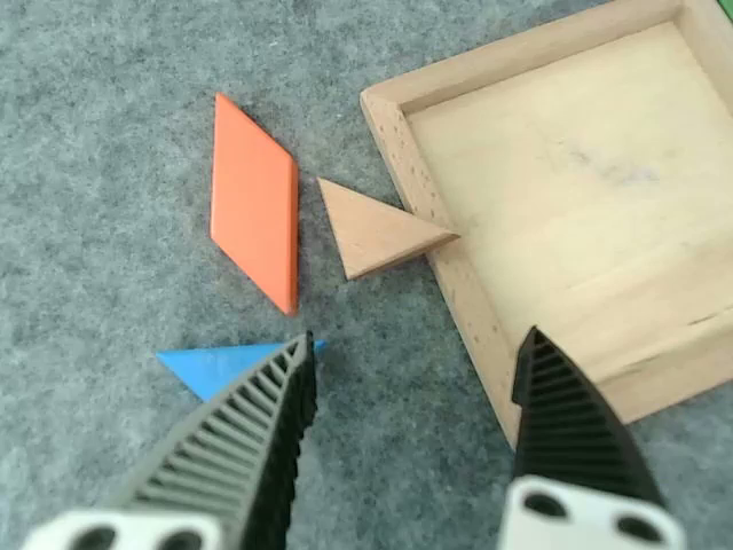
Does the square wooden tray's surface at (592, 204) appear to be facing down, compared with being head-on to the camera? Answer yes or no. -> No.
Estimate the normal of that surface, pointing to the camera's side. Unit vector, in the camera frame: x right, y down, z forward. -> (0.02, -0.21, -0.98)
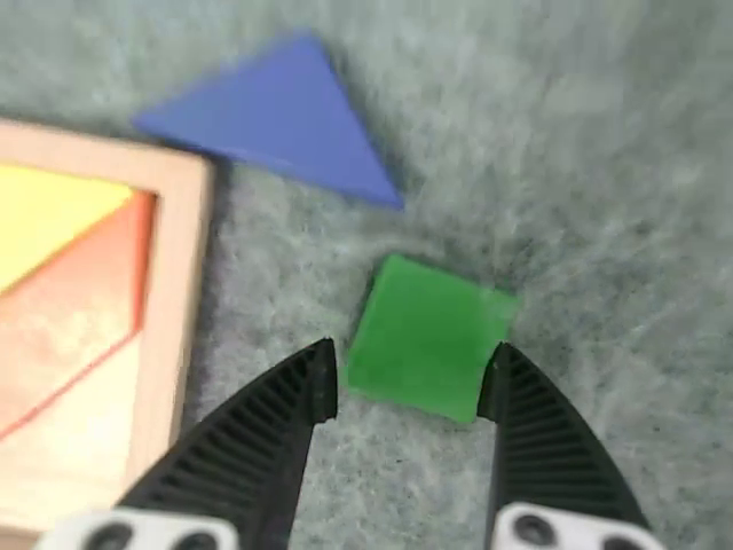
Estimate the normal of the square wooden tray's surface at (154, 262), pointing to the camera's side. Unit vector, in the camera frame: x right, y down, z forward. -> (0.05, 0.20, -0.98)
